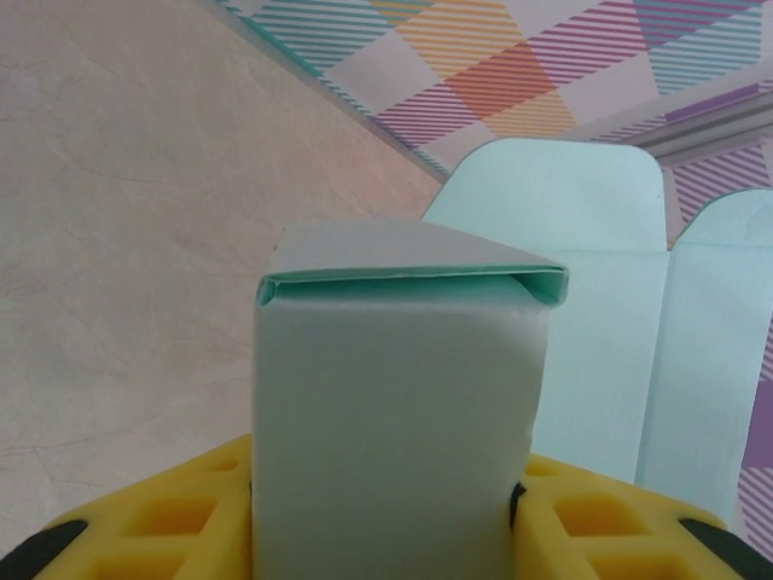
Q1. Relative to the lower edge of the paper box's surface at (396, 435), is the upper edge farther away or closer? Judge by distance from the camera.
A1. Closer.

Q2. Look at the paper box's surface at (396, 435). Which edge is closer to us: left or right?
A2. Left.

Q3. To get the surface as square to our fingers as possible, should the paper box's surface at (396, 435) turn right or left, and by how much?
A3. Turn it 6 deg left.

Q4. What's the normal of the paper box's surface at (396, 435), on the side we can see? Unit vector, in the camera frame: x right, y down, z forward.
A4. [0.12, 0.19, -0.98]

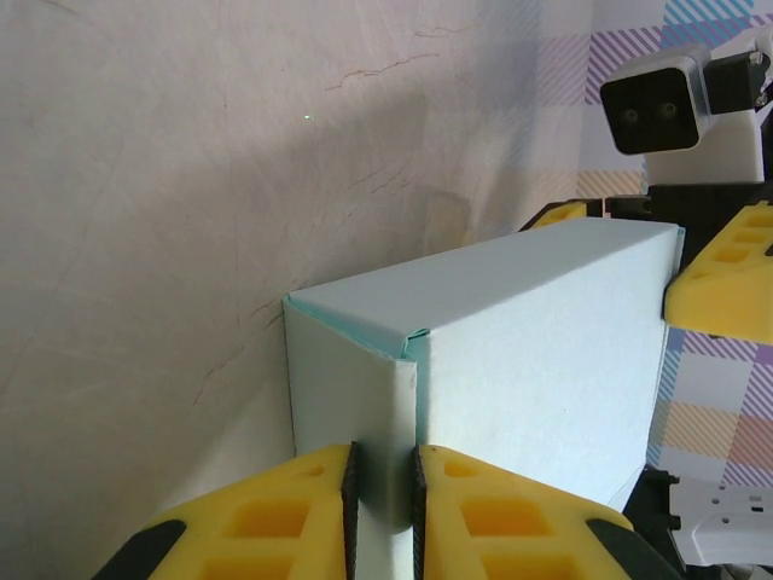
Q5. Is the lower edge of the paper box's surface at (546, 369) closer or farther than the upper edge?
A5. Farther.

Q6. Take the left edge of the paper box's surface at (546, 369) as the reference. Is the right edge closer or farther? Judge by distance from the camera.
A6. Farther.

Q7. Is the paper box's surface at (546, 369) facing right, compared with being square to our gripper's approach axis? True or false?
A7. True.

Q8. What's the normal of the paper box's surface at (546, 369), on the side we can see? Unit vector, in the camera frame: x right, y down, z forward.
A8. [0.69, 0.20, -0.70]

